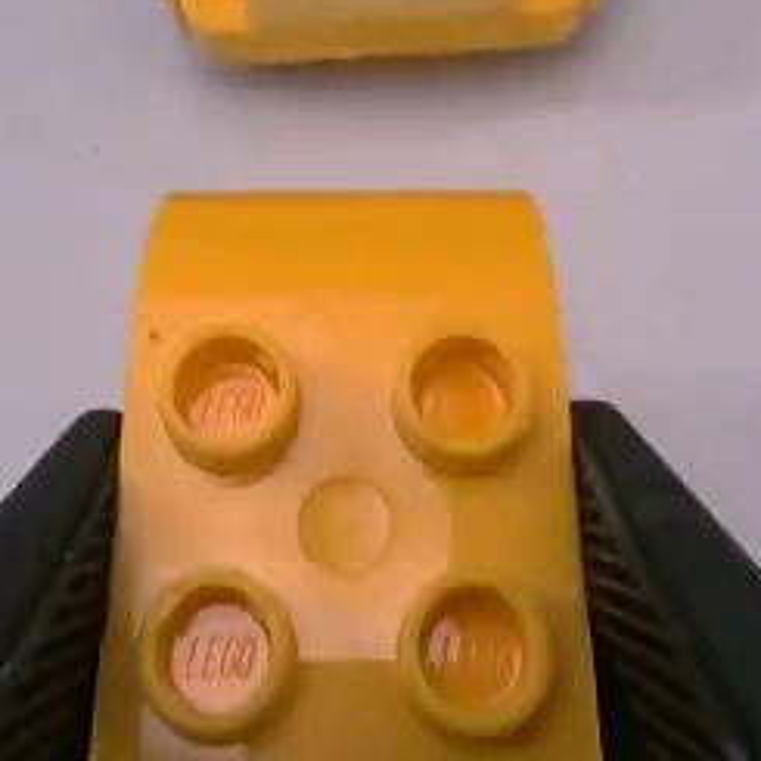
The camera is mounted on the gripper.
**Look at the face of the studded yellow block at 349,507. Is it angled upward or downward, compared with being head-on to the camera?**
Upward.

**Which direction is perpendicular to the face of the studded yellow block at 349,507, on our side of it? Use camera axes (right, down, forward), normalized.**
x=0.01, y=-0.27, z=-0.96

